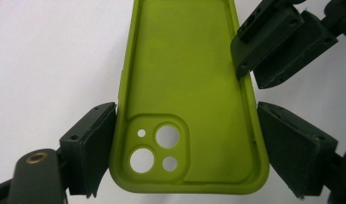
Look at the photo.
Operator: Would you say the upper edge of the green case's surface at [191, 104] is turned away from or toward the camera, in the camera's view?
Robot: away from the camera
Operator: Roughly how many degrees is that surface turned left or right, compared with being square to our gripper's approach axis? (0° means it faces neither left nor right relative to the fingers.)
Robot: 2° left
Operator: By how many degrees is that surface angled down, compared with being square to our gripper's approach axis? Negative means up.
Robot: -44
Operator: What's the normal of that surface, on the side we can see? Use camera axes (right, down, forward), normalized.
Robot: (0.01, -0.44, -0.90)
